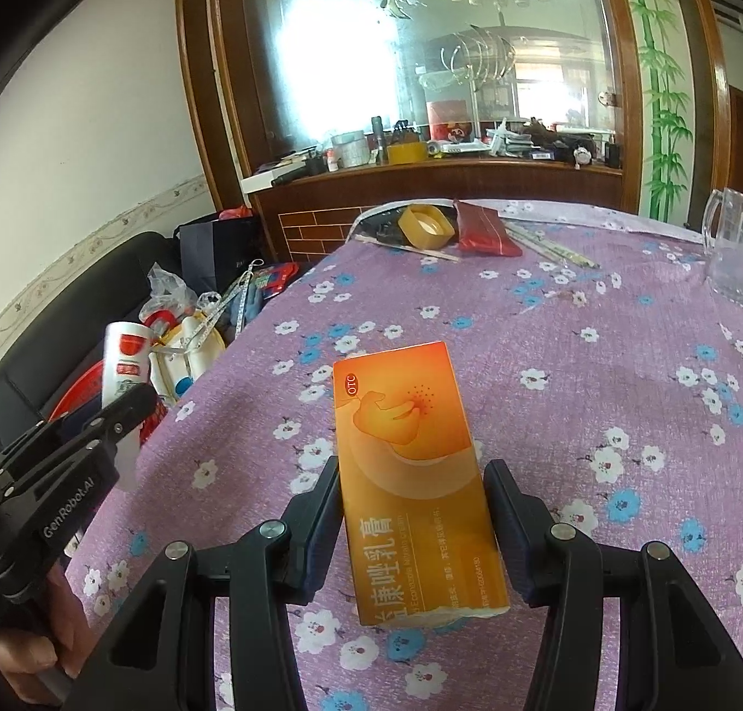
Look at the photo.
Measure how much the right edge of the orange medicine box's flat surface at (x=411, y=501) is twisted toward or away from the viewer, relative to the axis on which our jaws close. toward by 2°
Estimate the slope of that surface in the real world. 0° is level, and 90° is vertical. 13°
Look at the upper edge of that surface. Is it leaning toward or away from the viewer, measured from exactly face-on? away
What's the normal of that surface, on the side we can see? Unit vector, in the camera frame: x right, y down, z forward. (-0.13, -0.62, -0.78)
